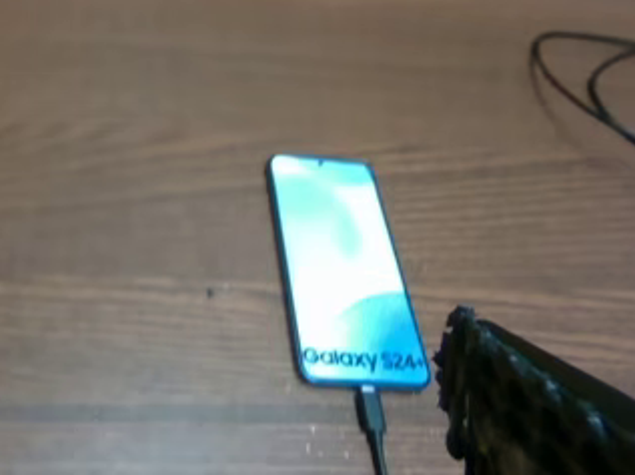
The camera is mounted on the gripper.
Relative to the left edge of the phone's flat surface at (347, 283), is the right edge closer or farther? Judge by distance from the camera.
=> farther
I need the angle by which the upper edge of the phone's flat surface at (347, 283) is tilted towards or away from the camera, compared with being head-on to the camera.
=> away from the camera by 32 degrees
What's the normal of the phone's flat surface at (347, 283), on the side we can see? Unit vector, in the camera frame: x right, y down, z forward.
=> [0.33, -0.54, -0.77]
